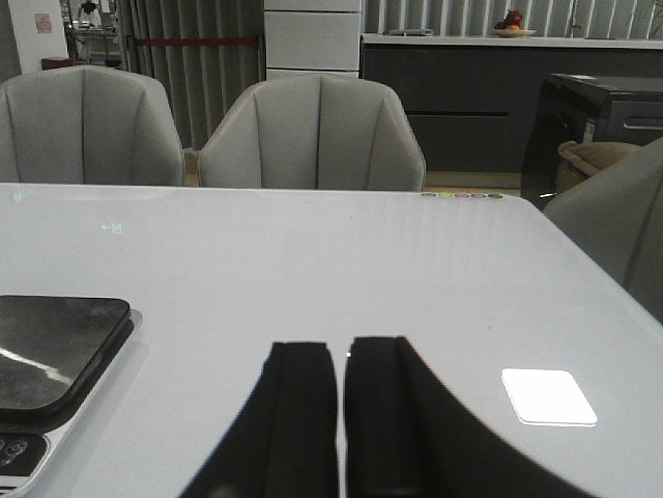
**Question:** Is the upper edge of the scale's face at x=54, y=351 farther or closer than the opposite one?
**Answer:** farther

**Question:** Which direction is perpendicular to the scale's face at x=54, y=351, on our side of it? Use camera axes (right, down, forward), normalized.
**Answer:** x=0.03, y=-0.91, z=-0.41

